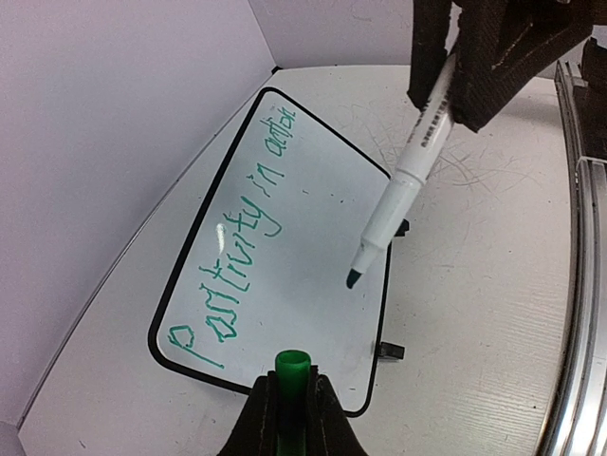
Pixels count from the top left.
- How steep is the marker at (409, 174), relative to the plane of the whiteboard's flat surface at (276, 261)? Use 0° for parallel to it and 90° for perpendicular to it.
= 41°.
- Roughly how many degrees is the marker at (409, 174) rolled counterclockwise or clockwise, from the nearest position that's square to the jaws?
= CW by 27°.
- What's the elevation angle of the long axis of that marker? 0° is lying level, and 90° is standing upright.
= 29°.
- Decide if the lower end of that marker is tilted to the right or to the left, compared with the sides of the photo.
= Left.
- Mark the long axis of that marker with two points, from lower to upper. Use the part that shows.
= (350, 288) and (460, 57)
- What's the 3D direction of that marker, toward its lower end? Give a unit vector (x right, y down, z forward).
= x=-0.44, y=0.88, z=0.16
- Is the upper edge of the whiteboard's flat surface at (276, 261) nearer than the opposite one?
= No.
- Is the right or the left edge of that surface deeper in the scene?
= Right.
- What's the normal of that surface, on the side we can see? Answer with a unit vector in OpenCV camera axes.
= x=0.62, y=-0.31, z=-0.72
